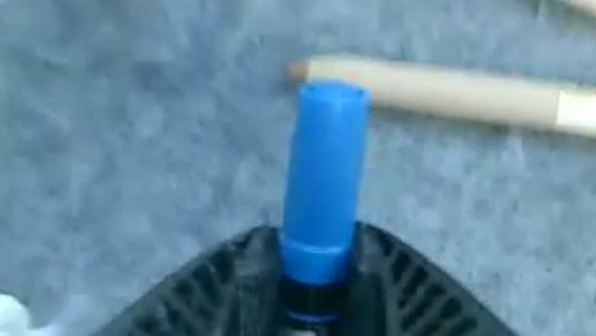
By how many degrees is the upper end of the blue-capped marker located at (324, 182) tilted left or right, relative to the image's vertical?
Right by 8°
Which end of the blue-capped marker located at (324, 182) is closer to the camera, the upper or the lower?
Upper
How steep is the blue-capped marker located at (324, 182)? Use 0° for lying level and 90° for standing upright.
19°
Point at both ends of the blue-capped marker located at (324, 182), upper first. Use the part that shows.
(338, 82) and (310, 286)
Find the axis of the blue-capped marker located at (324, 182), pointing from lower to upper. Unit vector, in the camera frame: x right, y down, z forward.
(0.13, -0.97, -0.20)
